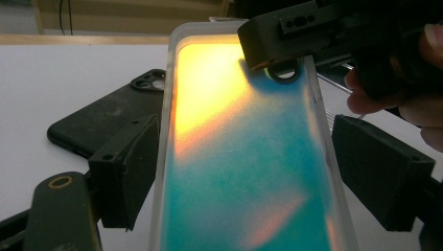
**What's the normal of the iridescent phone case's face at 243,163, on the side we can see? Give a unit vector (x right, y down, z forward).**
[0.00, -0.41, -0.91]

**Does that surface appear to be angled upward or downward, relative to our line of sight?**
up

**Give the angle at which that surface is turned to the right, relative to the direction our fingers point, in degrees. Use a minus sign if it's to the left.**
0

